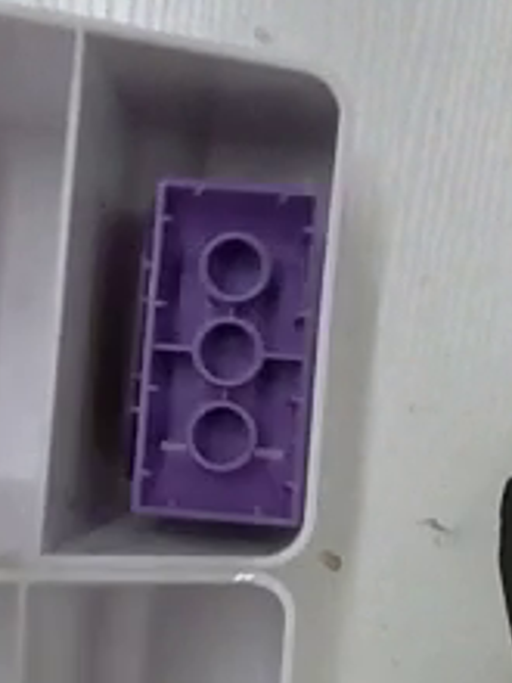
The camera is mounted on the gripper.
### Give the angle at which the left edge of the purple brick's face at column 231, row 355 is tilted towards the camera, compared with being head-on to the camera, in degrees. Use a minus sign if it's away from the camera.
-6

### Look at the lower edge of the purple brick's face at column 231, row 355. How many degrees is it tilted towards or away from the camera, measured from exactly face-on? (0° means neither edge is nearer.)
Away from the camera by 1 deg.

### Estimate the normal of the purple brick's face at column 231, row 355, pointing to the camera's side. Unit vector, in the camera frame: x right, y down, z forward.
[-0.09, 0.01, -1.00]

